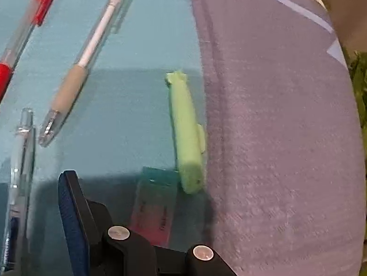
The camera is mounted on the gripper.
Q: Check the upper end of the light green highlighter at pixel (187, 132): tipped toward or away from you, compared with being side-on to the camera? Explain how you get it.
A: Ends: upper (175, 71); lower (194, 193)
Axis, lower to upper (right, down, forward): [-0.15, -0.94, 0.30]
Result: Away.
